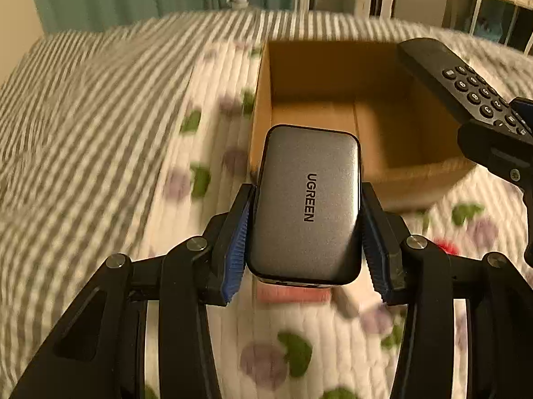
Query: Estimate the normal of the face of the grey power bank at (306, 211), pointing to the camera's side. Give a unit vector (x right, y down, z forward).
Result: [-0.04, -0.33, -0.94]
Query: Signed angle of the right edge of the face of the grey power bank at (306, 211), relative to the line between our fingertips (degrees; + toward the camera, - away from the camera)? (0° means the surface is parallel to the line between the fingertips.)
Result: -4
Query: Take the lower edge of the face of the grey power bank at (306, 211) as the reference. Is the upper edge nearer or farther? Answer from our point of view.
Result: farther
